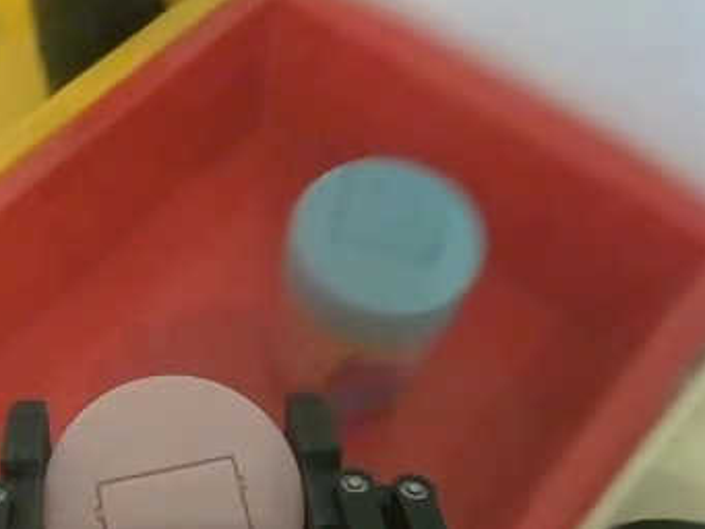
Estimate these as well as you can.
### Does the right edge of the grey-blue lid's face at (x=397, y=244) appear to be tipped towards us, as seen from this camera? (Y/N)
N

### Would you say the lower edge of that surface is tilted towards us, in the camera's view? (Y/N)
Y

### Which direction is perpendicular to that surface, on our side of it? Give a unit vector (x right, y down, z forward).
(0.14, -0.47, -0.87)

